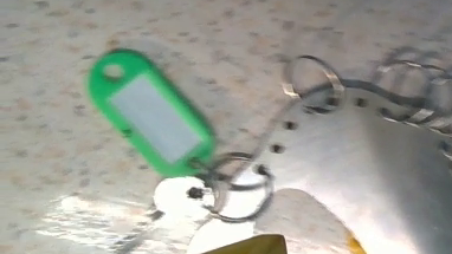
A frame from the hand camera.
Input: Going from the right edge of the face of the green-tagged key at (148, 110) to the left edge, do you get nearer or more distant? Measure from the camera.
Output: More distant
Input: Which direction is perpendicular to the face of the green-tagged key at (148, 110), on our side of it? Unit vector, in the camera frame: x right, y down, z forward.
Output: [-0.09, 0.21, -0.97]
